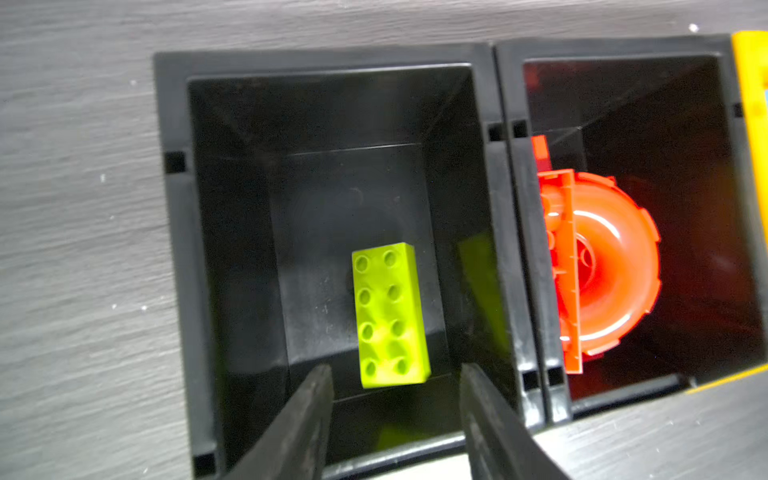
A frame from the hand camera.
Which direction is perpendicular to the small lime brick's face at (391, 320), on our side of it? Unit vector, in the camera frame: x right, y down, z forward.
(-0.28, -0.07, -0.96)

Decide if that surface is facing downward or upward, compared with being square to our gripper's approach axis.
up

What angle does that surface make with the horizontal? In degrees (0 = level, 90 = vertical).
22°

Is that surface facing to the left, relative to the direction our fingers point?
yes

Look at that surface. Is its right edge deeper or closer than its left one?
closer

